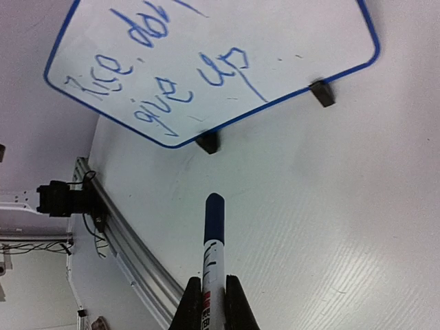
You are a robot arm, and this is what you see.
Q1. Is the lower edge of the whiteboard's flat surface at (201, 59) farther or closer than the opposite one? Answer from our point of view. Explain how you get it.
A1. Normal (right, down, forward): x=-0.08, y=0.89, z=-0.44
Result: farther

